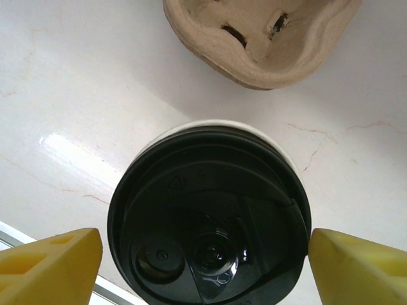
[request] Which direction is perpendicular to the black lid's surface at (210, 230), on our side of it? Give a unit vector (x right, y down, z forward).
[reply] x=-0.01, y=0.18, z=-0.98
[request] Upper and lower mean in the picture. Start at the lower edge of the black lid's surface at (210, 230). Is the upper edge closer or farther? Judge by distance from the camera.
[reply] Closer.
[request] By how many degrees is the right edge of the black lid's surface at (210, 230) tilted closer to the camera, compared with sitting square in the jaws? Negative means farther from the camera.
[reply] 1
